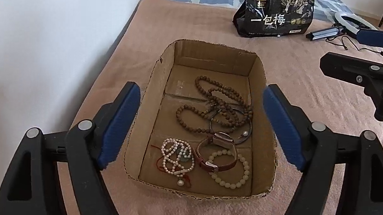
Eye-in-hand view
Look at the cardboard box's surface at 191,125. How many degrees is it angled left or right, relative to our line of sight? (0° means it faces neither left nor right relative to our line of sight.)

Right by 4 deg.

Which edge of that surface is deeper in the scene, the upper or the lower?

The upper edge.

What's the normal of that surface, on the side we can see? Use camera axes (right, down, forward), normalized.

[0.06, -0.55, -0.83]

